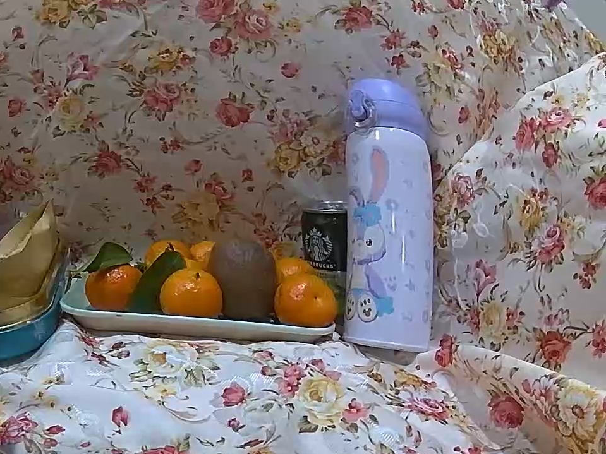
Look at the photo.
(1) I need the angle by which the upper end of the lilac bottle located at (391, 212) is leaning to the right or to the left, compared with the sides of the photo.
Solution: 0°.
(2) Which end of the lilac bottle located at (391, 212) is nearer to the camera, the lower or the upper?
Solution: Lower.
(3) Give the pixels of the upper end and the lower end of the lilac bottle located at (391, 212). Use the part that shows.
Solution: (382, 79) and (384, 348)
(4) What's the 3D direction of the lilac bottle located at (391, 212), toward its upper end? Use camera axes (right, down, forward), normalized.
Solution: (0.06, -0.98, 0.18)
